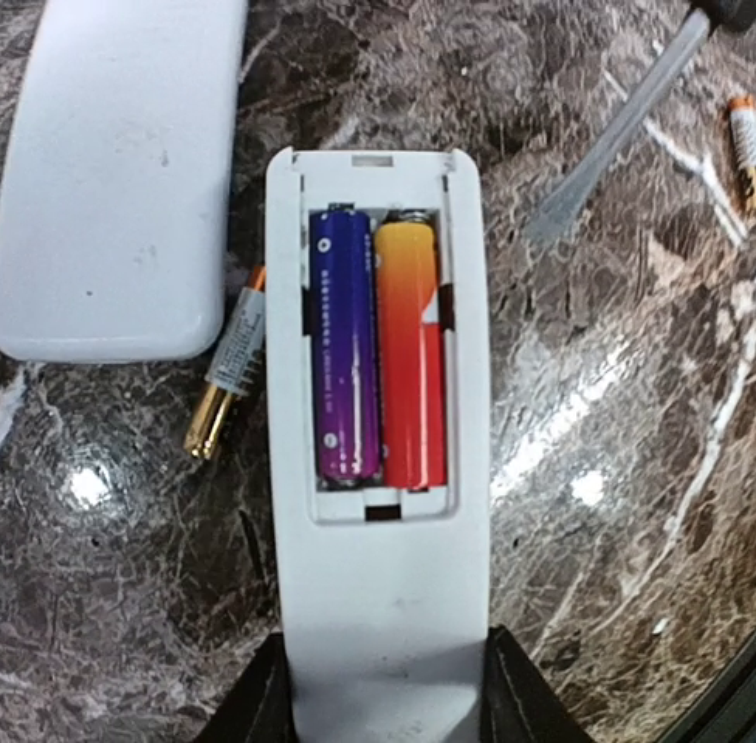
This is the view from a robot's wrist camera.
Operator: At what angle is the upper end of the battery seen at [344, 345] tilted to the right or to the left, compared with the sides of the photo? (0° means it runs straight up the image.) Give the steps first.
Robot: Ends: upper [340, 206]; lower [350, 485]
Result: left by 2°
